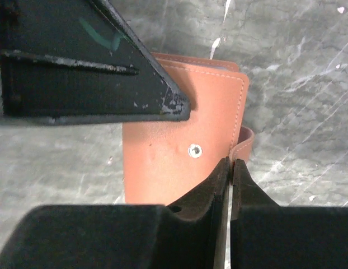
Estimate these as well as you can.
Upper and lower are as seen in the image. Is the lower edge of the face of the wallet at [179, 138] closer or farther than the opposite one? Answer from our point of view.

Farther

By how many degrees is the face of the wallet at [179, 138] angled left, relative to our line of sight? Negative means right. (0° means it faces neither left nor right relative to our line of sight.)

12

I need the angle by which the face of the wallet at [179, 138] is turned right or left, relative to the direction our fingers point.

3° right

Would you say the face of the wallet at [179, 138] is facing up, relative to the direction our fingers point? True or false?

True

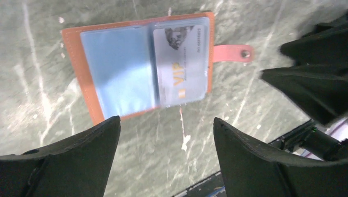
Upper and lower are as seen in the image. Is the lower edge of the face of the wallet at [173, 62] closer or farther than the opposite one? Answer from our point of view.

Farther

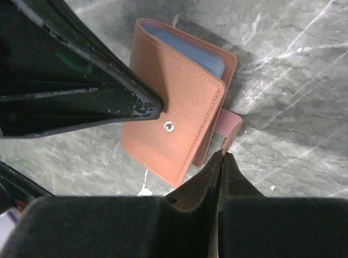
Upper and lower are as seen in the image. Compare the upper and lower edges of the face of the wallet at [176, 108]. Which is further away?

Lower

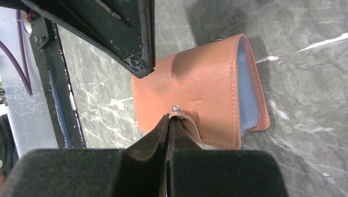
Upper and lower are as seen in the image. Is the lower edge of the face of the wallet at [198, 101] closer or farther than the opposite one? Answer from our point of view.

Farther

